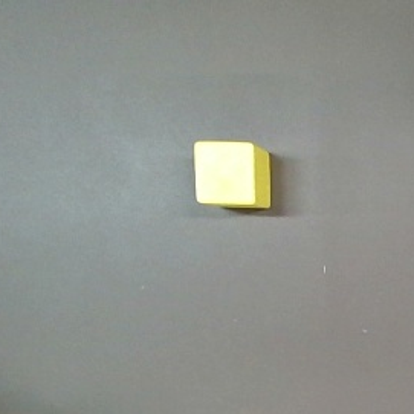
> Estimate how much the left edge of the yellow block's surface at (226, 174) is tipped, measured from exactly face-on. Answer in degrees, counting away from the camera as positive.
18
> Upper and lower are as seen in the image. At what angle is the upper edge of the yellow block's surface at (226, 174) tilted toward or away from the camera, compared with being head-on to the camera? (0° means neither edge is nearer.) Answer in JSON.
{"direction": "away", "degrees": 6}
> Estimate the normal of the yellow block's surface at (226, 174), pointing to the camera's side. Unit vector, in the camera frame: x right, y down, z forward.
[-0.34, -0.05, -0.94]
